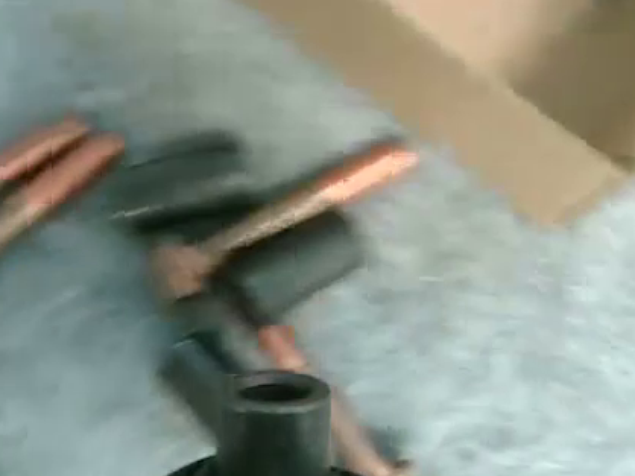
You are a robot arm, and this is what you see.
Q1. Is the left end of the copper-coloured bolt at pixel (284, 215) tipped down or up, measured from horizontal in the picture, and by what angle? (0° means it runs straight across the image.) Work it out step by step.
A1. Ends: left (157, 280); right (413, 147)
Result: Down by 27°.

